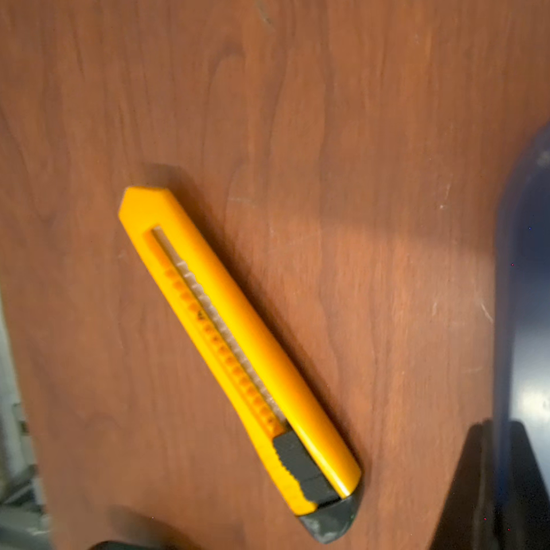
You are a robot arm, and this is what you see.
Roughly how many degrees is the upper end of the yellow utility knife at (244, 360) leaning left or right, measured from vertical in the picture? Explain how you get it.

Ends: upper (134, 186); lower (350, 526)
Result: 32 degrees left

